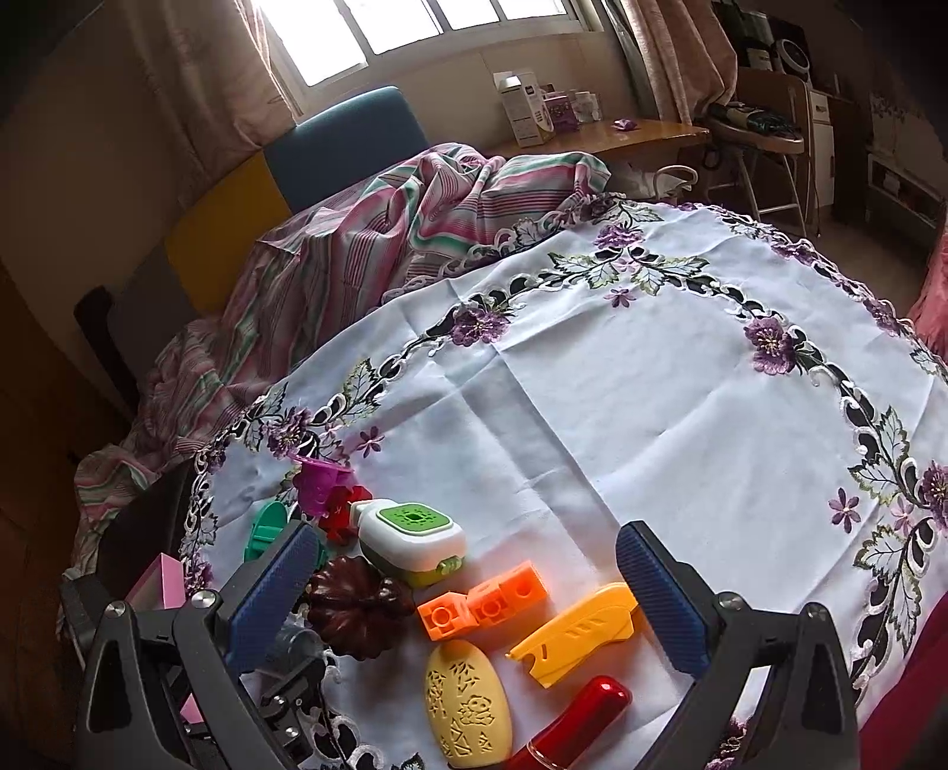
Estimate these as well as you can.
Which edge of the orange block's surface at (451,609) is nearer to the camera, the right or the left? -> Right
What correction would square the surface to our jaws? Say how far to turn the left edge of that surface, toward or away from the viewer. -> Turn it 17 deg toward the viewer
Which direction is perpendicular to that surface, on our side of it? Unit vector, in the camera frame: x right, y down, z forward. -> (-0.27, -0.63, -0.73)
